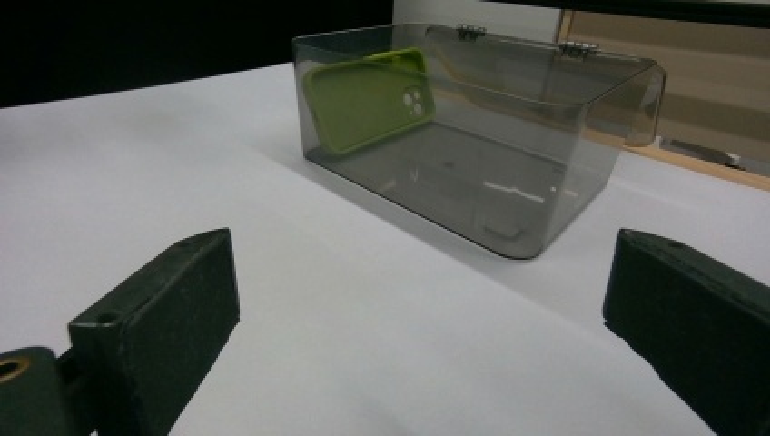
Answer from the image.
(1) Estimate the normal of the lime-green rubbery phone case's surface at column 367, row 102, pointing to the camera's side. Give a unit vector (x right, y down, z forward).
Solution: [-0.68, 0.41, -0.61]
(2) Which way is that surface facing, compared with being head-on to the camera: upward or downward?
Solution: Downward.
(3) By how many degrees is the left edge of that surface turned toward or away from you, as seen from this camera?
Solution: 46° away from me.
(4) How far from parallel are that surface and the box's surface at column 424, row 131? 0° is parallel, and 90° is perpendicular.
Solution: 2°.
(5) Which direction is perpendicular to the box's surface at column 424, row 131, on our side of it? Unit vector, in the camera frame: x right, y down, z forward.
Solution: [-0.66, 0.41, -0.63]
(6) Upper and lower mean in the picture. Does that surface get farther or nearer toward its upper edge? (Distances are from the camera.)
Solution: Nearer.
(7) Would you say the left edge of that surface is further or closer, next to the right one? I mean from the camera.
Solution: Further.
